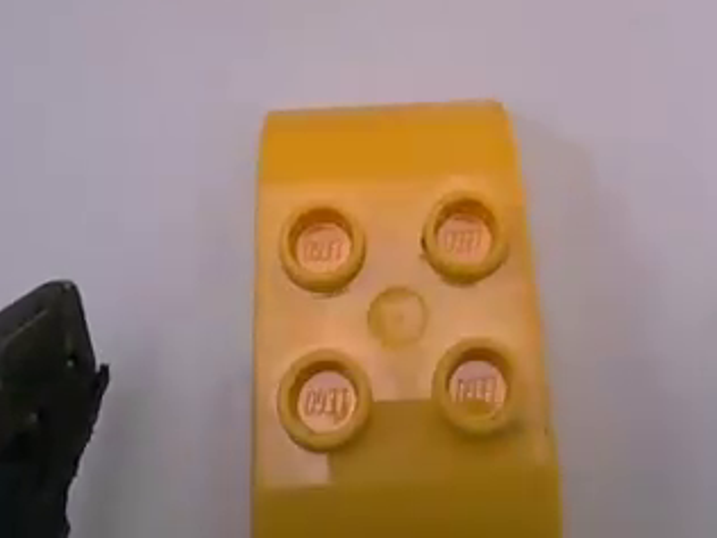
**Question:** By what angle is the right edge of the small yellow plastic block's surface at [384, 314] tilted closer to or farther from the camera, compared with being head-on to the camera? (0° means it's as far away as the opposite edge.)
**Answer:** 4° closer

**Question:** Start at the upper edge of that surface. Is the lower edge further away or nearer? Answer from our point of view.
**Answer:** nearer

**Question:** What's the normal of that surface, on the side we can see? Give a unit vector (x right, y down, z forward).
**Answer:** [-0.09, -0.27, -0.96]

